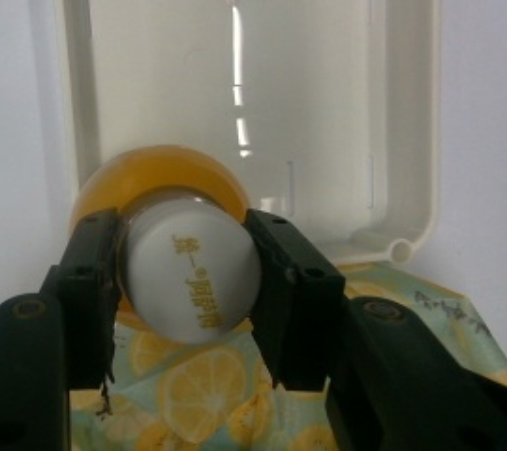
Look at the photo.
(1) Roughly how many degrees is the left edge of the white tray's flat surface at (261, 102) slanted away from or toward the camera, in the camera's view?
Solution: 22° toward the camera
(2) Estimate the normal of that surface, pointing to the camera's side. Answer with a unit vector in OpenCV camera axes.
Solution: x=0.35, y=0.12, z=-0.93
